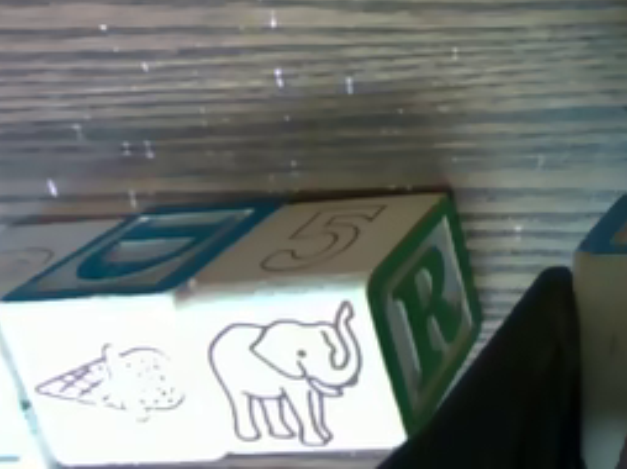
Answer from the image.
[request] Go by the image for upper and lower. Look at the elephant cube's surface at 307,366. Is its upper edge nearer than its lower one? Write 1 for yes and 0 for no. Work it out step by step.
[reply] Normal (right, down, forward): x=-0.52, y=0.45, z=-0.73
Result: 1
